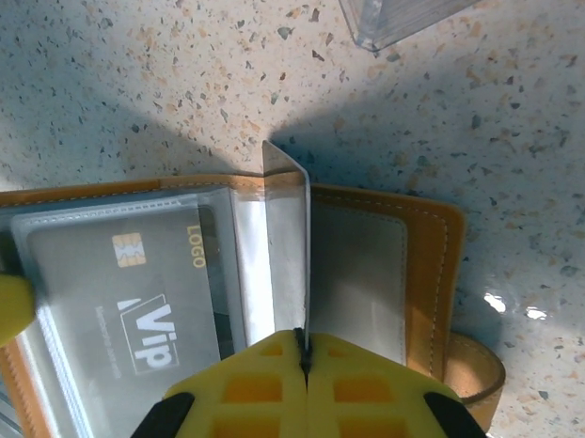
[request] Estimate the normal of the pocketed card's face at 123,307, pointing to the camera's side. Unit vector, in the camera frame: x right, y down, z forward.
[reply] [0.28, 0.29, -0.92]
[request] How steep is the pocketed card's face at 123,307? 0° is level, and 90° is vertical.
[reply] 43°
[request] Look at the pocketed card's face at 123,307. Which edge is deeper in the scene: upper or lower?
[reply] lower
